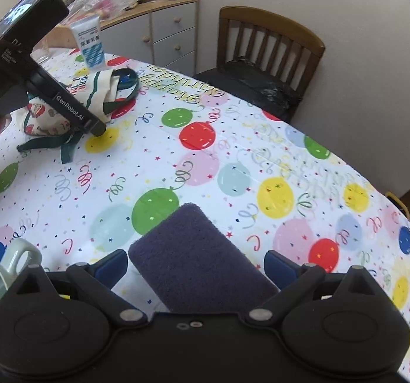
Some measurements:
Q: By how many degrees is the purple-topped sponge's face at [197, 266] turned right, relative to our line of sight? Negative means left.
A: 1
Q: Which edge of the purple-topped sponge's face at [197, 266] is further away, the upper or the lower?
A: the upper edge
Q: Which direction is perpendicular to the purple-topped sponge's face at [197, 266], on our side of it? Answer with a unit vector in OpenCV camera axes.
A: (0.05, -0.50, -0.87)
